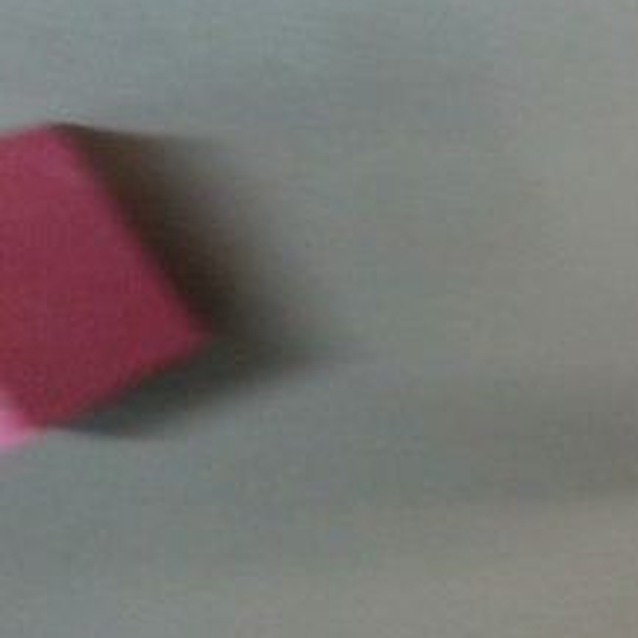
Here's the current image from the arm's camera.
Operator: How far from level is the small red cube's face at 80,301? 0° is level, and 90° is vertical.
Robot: 89°.
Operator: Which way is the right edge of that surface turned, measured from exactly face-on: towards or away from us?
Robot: Away.
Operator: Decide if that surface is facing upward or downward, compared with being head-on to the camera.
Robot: Up.
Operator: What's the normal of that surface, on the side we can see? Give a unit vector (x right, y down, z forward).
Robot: [0.73, -0.36, -0.58]
